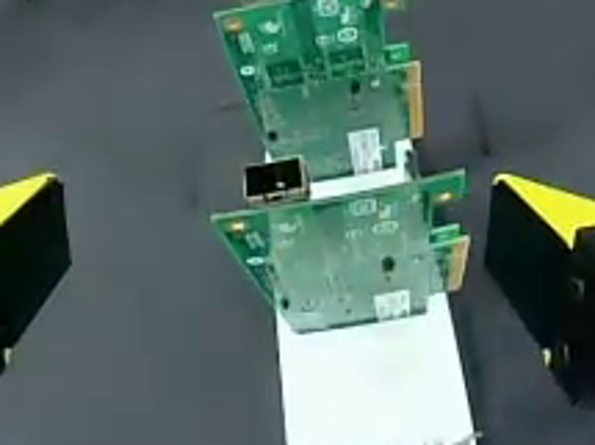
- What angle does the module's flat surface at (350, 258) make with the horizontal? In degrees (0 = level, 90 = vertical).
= 89°
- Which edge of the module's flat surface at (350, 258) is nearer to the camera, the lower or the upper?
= upper
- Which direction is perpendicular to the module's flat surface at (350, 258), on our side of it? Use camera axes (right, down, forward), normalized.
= x=0.08, y=0.90, z=-0.44
